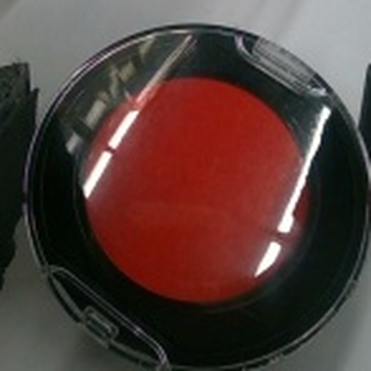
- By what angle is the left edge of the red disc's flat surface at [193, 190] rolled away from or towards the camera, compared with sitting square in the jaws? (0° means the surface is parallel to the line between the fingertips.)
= 0 degrees
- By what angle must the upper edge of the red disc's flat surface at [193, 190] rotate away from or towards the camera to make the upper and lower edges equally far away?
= Turn it towards the camera by 11 degrees
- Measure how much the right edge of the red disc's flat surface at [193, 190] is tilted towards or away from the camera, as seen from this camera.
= Away by 4 degrees
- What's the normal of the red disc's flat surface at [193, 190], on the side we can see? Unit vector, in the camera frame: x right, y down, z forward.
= x=0.06, y=-0.19, z=-0.98
